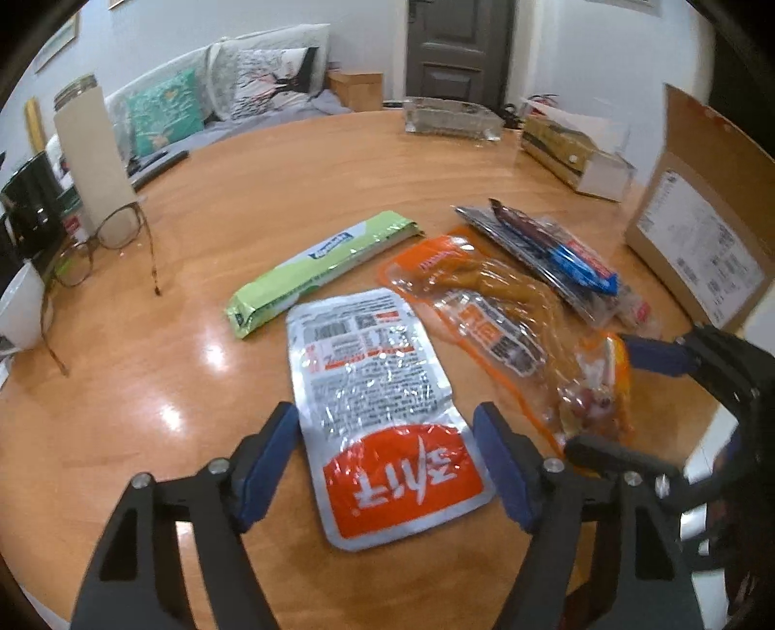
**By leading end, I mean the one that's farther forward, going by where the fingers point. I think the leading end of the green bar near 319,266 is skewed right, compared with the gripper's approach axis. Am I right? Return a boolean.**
True

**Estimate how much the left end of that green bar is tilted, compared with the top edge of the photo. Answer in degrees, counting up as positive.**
-30

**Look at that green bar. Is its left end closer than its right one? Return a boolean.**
True

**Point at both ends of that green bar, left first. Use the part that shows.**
228,323 and 414,216

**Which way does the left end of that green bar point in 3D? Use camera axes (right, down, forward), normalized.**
[-0.73, 0.52, -0.43]

